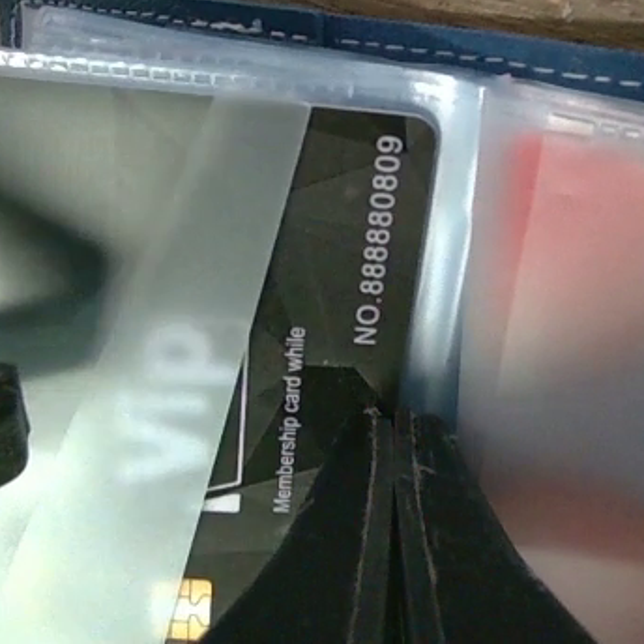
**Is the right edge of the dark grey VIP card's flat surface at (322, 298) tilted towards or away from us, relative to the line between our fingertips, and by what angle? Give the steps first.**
Normal (right, down, forward): x=-0.17, y=0.46, z=-0.87
Line between the fingertips: x=1.00, y=0.01, z=-0.09
Result: 5° towards us

